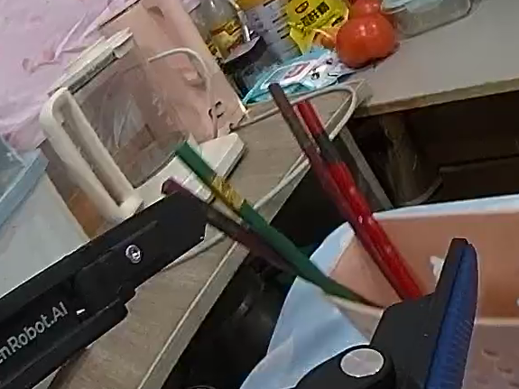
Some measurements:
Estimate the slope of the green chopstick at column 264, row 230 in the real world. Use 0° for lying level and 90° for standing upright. 79 degrees
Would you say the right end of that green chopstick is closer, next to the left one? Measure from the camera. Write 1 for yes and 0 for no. 0
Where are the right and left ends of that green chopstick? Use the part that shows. column 356, row 308 and column 178, row 145
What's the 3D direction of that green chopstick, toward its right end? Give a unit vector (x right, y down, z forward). x=0.70, y=0.65, z=0.31
